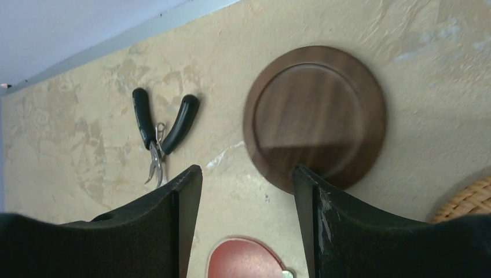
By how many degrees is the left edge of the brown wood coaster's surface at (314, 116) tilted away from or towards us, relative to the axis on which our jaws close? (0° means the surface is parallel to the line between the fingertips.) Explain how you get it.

Normal (right, down, forward): [-0.48, 0.00, -0.87]
Line between the fingertips: [1.00, 0.00, -0.02]
Result: 28° away from us

